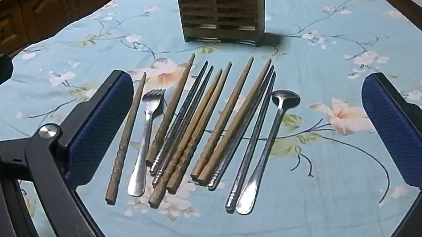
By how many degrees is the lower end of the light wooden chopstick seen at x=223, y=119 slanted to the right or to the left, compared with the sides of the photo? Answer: To the left by 26°
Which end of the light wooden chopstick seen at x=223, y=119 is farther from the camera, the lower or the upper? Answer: The upper end
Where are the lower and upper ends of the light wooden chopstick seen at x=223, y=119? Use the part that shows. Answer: x=193, y=179 and x=252, y=57
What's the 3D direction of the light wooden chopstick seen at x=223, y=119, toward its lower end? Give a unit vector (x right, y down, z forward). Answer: (-0.34, 0.64, -0.69)
